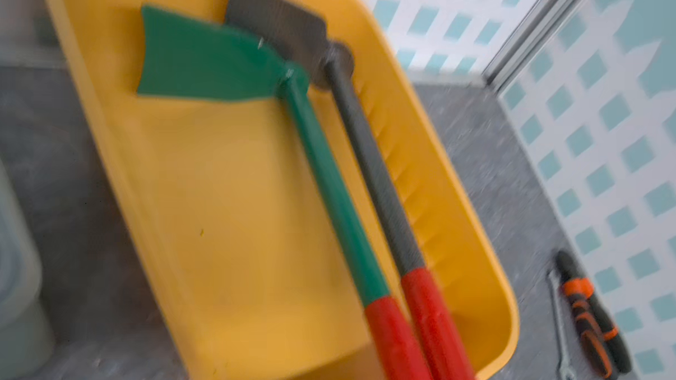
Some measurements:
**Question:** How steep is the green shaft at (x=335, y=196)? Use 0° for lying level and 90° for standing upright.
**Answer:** 13 deg

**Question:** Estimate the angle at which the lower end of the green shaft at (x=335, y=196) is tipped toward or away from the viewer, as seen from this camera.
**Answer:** toward the viewer by 46 deg

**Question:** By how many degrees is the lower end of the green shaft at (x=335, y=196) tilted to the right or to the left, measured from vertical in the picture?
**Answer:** to the right by 22 deg

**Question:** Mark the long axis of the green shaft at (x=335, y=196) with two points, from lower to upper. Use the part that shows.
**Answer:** (x=377, y=301) and (x=286, y=70)

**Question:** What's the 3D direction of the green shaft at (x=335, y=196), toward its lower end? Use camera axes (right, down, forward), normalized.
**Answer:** [0.30, 0.68, -0.67]

